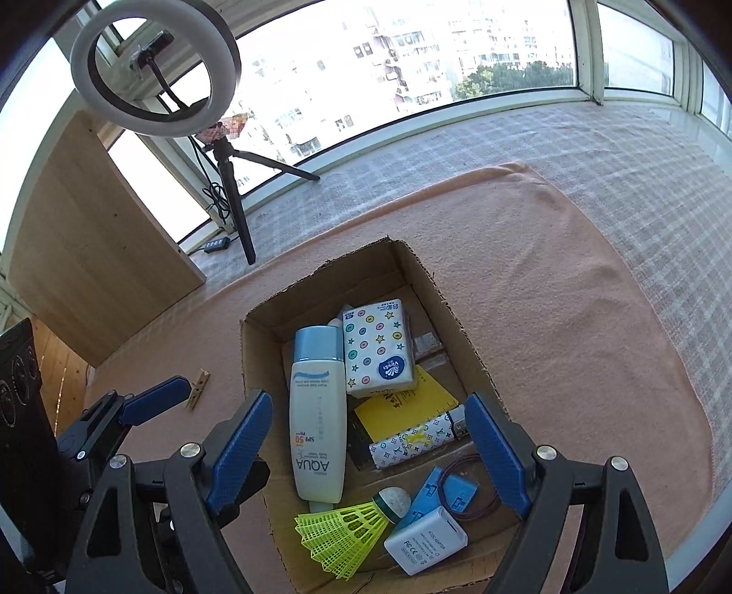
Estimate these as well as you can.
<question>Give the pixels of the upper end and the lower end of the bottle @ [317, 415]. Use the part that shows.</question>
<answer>[318, 317] and [319, 512]</answer>
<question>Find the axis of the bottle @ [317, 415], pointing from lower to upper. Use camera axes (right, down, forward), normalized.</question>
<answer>[-0.02, -0.91, 0.42]</answer>
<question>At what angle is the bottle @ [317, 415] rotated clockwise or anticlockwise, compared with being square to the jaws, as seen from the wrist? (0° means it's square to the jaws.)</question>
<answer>2 deg anticlockwise.</answer>
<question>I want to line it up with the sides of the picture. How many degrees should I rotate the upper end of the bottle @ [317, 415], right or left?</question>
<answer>0 deg.</answer>
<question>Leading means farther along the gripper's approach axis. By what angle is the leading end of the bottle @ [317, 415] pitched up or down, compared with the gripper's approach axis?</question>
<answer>55 deg up.</answer>
